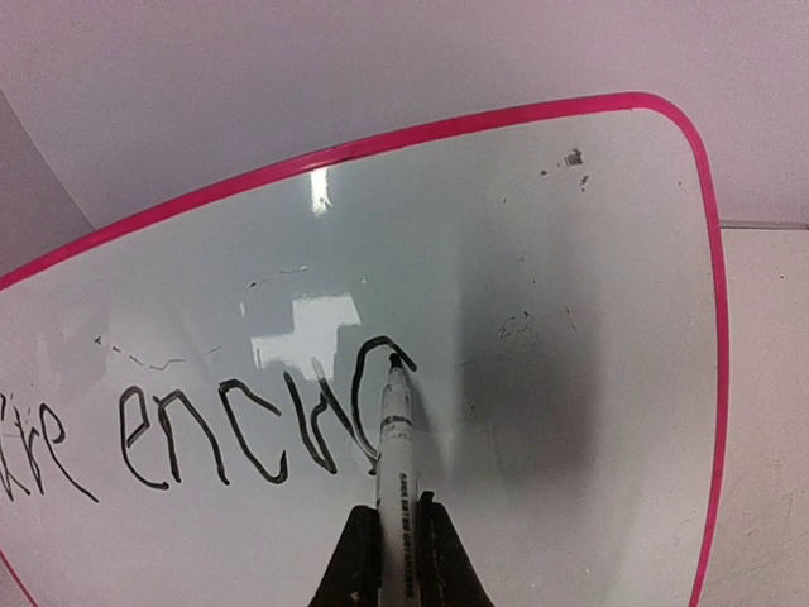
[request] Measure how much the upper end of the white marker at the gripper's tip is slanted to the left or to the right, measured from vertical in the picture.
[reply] Left by 1°
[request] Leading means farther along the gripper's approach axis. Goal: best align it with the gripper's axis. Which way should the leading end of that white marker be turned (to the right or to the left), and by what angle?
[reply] 0°
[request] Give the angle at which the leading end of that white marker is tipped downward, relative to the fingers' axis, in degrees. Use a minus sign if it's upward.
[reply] 3
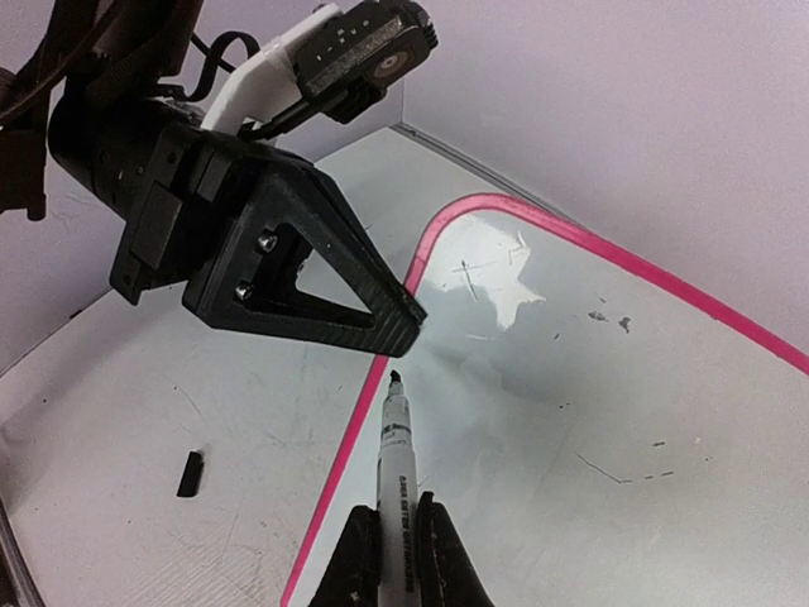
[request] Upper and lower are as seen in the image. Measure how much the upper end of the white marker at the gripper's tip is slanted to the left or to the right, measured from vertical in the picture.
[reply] Left by 1°
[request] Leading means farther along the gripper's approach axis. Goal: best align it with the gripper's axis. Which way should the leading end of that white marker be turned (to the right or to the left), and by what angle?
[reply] 0°
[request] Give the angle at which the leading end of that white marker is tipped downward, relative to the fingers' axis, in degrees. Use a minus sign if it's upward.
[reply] -3
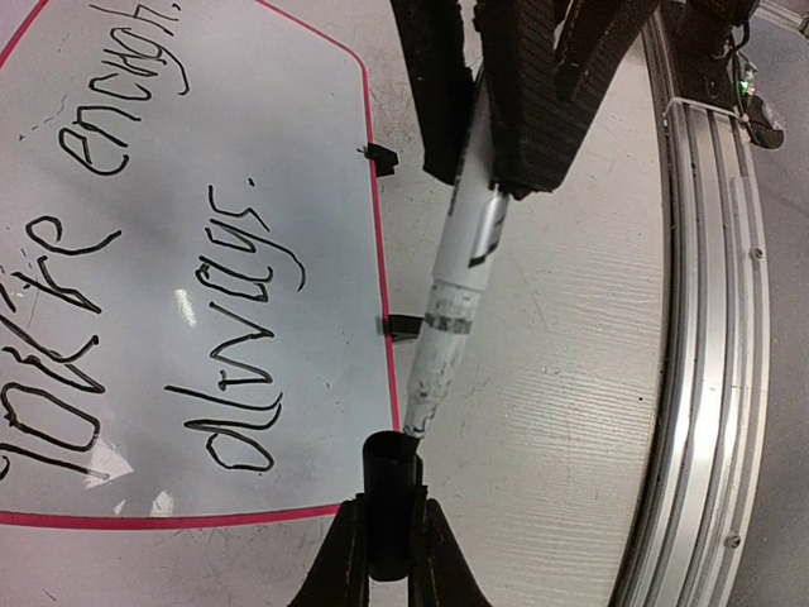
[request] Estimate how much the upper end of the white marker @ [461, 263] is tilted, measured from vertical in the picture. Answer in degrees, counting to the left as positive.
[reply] -12
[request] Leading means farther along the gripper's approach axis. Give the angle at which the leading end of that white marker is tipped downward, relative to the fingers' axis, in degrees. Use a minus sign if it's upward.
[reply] -74
